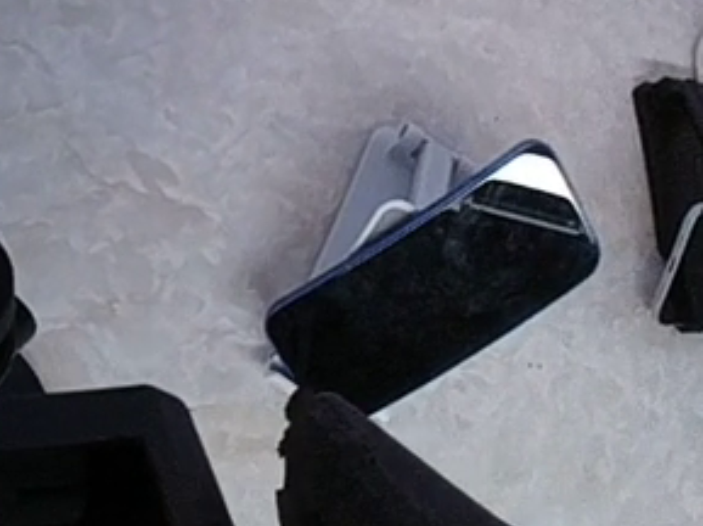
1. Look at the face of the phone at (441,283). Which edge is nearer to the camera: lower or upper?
upper
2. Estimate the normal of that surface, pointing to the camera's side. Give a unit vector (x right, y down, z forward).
x=0.11, y=0.32, z=-0.94
